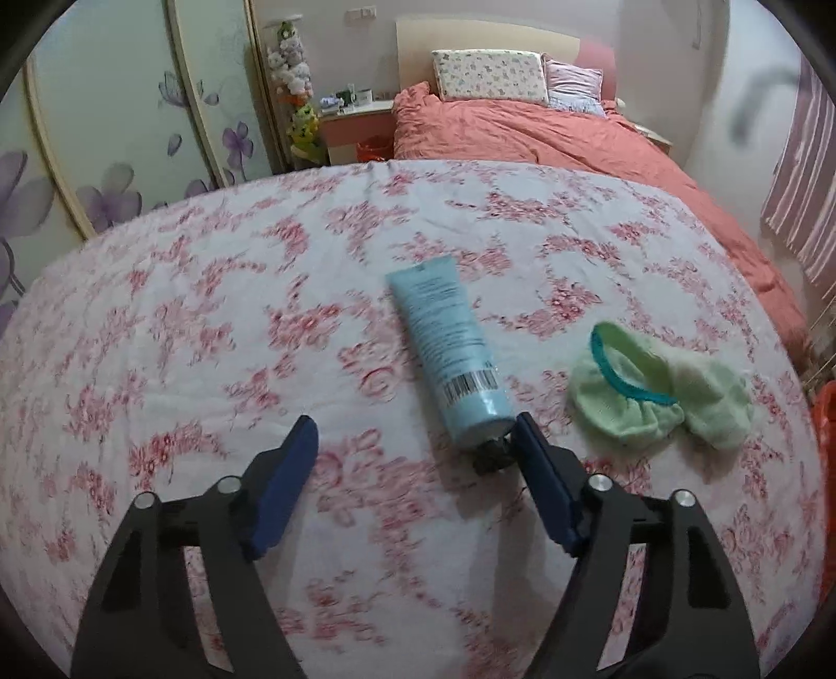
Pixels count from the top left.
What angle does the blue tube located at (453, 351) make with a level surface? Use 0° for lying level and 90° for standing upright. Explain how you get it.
Ends: upper (417, 262); lower (487, 442)
Axis, lower to upper (right, down, forward): x=-0.22, y=-0.72, z=0.66
Up: x=-0.04, y=-0.59, z=-0.80
Result: 5°.
